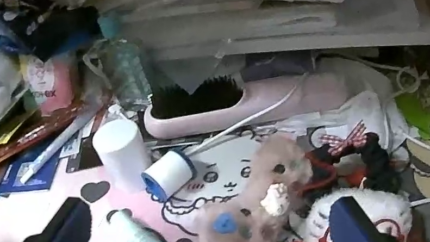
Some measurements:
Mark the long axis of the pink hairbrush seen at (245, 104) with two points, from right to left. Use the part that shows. (346, 87) and (144, 120)
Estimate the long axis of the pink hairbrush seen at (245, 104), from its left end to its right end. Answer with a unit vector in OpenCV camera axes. x=0.99, y=-0.16, z=-0.04
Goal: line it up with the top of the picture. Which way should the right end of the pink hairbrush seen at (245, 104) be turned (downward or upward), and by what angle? turn it 9 degrees downward
